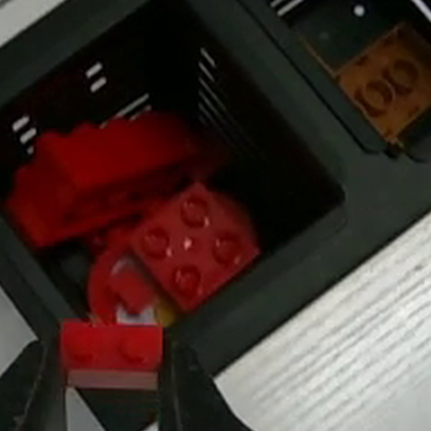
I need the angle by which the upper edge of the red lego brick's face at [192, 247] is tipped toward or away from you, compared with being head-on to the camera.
4° away from me
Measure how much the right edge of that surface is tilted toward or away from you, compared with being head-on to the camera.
1° away from me
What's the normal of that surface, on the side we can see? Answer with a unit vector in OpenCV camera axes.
[0.04, -0.11, -0.99]
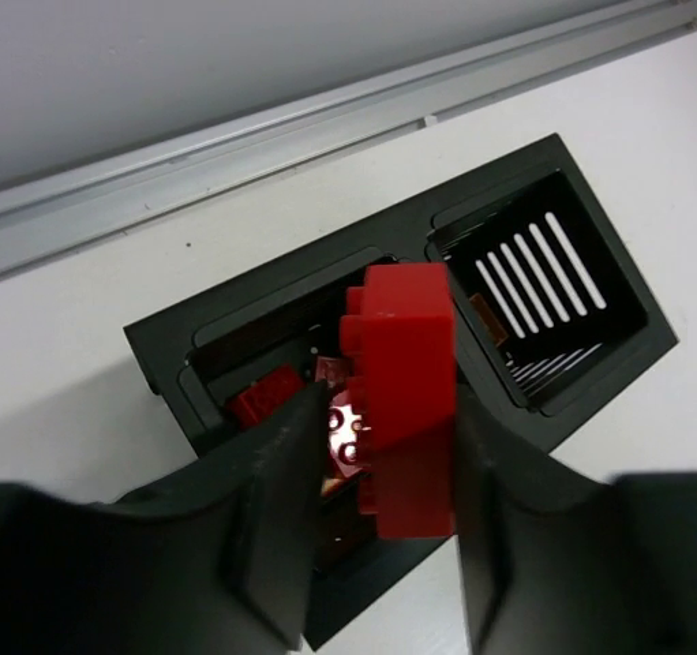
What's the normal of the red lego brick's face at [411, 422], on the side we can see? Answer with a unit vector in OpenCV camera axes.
[-0.10, 0.40, -0.91]
